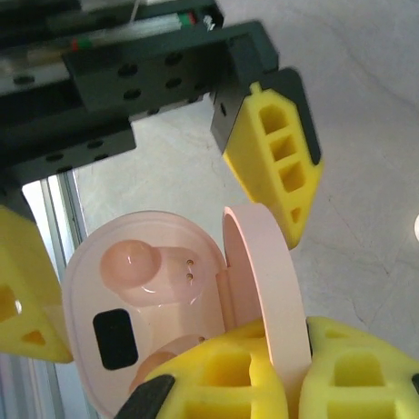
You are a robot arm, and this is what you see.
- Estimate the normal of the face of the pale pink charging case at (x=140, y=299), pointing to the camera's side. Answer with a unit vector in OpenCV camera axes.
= (0.15, 0.03, -0.99)
